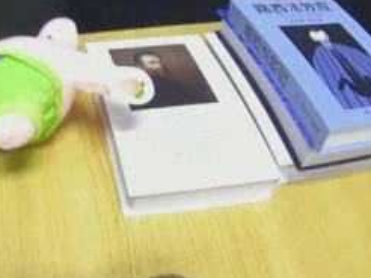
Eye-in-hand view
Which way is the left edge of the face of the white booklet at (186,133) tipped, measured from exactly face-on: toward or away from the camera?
Toward the camera
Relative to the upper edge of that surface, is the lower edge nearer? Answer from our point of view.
Yes
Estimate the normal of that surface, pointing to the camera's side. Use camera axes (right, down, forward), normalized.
[0.16, -0.69, -0.71]
